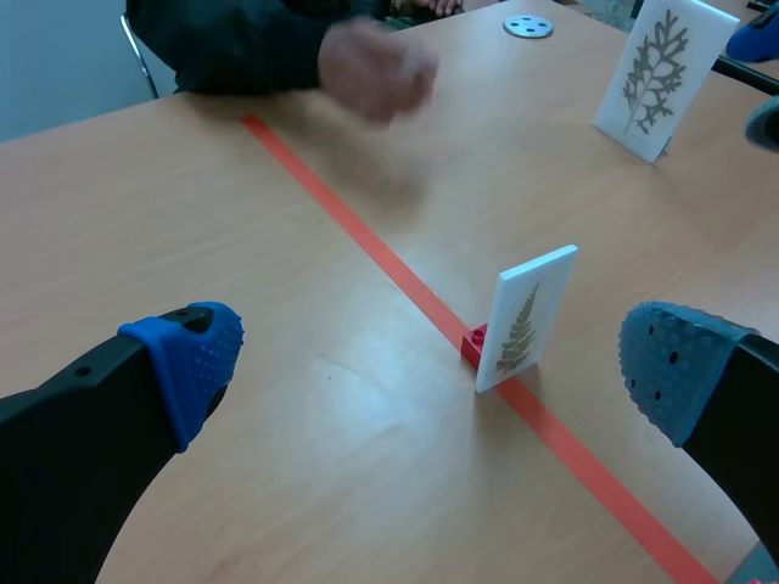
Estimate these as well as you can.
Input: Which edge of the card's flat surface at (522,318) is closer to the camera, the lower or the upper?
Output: The upper edge.
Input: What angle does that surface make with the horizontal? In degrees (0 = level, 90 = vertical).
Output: 82°.
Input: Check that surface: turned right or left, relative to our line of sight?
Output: Right.
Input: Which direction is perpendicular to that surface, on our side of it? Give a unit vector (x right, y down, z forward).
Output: x=0.47, y=0.60, z=-0.65
